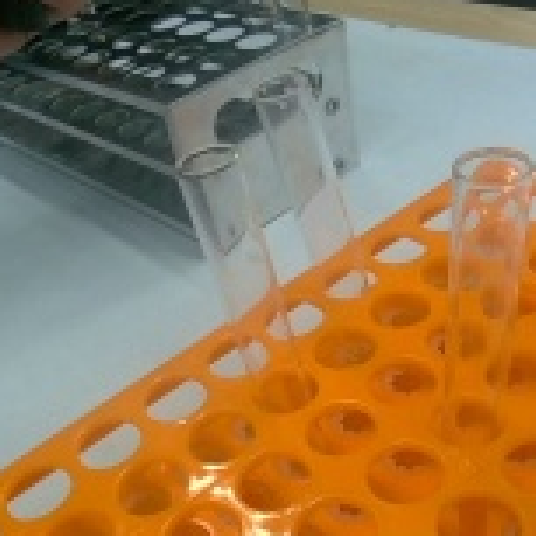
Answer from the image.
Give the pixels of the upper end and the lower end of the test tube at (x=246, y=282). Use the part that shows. (x=199, y=149) and (x=291, y=409)
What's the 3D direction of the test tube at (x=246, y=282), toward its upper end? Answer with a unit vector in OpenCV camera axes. [-0.25, -0.77, -0.58]
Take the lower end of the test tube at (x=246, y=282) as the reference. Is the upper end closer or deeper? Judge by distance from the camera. Closer
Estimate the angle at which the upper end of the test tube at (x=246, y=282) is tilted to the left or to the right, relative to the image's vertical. 19 degrees left
